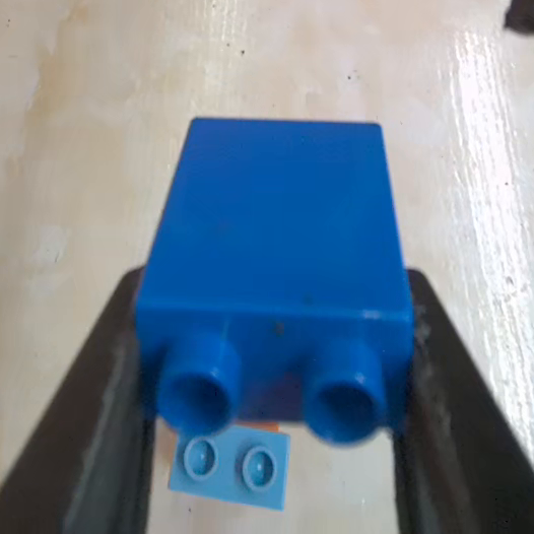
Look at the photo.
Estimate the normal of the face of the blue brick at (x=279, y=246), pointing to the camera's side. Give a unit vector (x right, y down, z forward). x=0.01, y=-0.75, z=-0.66
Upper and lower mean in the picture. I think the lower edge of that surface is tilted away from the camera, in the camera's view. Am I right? no
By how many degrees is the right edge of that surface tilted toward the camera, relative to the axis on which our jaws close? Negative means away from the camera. -1
